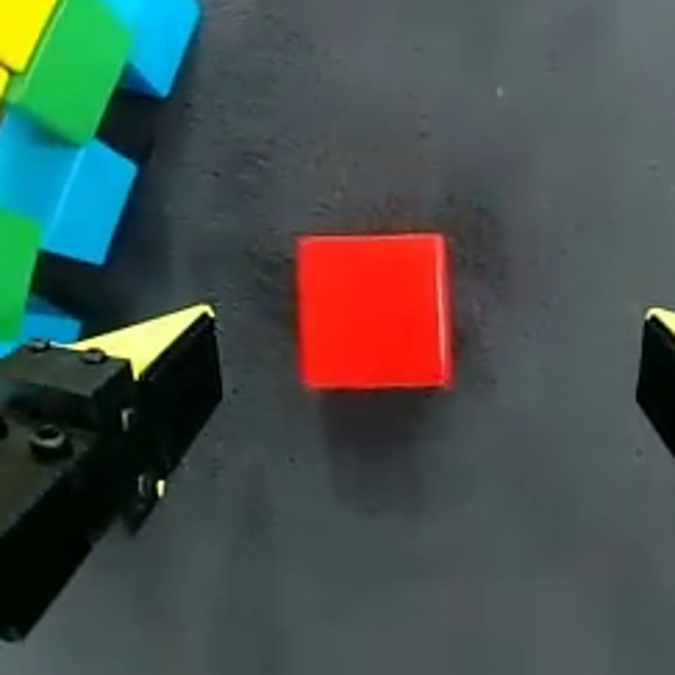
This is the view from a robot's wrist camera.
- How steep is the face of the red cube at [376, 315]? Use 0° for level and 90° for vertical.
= 0 degrees
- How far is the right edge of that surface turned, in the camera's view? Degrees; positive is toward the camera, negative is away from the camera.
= 4
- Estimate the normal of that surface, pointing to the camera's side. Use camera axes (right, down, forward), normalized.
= (-0.14, 0.03, -0.99)
